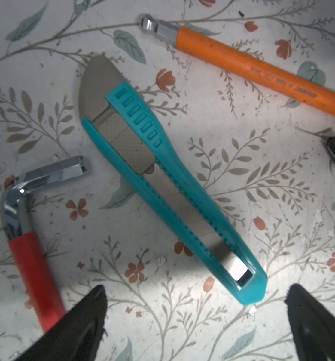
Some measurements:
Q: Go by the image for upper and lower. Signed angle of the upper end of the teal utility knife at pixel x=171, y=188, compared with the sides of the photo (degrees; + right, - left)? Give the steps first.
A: Ends: upper x=76, y=69; lower x=261, y=299
Result: -39
